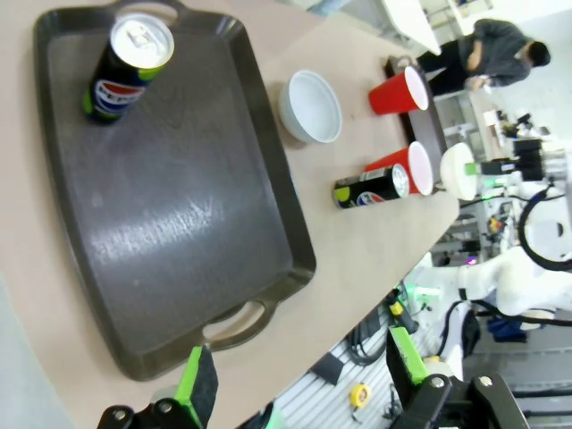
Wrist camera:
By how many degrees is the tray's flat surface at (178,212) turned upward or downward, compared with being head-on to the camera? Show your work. Normal (right, down, forward): (0.70, -0.13, -0.71)
Result: 9 degrees upward
